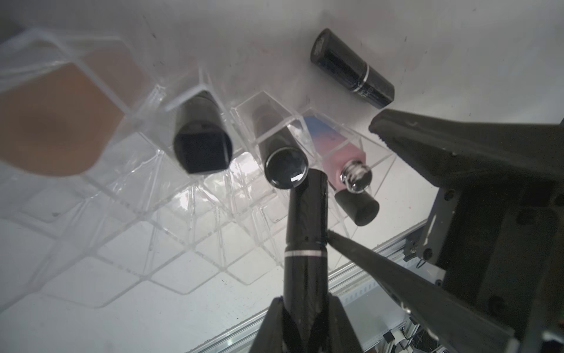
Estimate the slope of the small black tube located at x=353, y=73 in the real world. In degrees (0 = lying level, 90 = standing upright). 7°
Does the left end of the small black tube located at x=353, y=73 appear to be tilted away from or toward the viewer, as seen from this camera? toward the viewer
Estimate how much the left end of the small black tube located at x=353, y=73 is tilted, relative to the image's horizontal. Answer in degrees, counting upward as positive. 39
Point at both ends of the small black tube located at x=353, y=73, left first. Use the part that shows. x=314, y=42 and x=391, y=103
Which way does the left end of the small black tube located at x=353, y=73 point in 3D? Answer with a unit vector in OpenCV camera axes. x=-0.88, y=-0.30, z=-0.38
